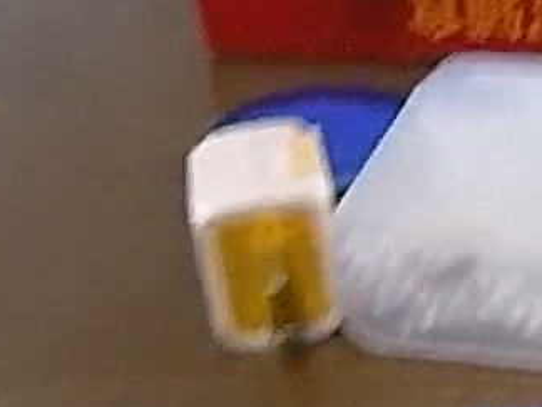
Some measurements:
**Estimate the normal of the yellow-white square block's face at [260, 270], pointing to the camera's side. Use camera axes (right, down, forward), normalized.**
[0.01, 0.45, -0.89]

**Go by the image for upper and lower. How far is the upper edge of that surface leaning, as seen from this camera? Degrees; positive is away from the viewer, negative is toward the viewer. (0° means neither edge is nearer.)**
-30

